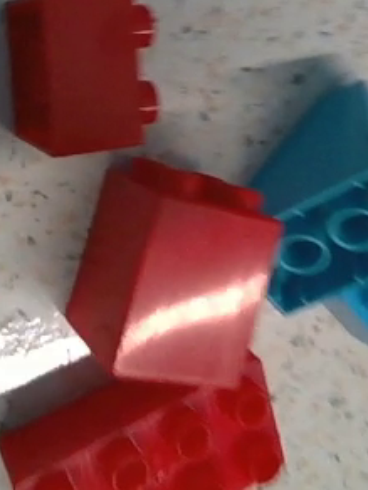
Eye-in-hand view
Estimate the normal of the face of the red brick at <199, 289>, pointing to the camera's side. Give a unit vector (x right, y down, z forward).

[0.43, 0.25, -0.87]

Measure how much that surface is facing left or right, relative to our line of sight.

right by 28°

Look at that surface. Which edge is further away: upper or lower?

lower

